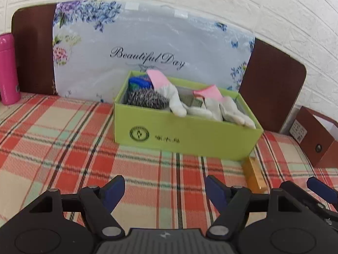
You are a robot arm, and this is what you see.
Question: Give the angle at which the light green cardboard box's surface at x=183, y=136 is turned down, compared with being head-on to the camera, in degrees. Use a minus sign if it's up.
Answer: 42

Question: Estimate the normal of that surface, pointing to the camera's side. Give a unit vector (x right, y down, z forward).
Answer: x=0.00, y=0.62, z=-0.78

